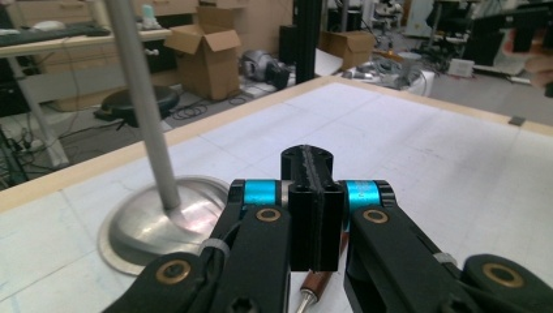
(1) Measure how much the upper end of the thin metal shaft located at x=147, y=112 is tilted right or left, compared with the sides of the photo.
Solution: 15° left
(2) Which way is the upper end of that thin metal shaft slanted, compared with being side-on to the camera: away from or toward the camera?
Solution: Toward
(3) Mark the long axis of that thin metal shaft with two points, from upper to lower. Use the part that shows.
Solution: x=118, y=0 and x=173, y=208
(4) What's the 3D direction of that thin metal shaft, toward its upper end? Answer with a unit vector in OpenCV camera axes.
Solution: (0.00, -0.84, -0.55)
